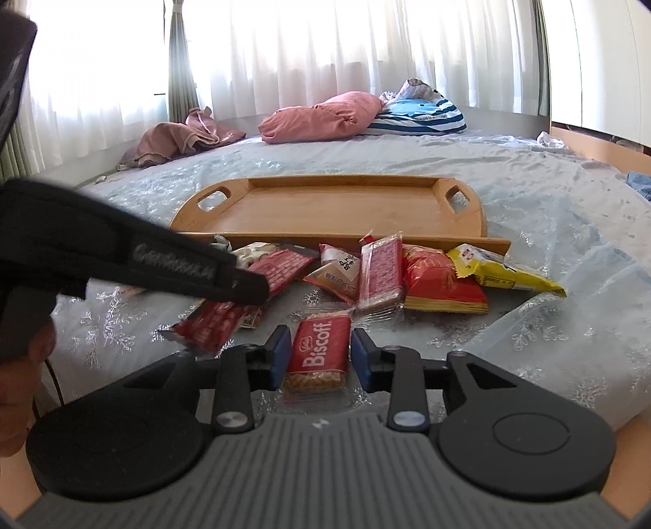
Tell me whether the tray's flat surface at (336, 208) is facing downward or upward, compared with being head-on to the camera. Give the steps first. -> Normal (right, down, forward): (-0.07, -0.86, -0.50)
Result: Up
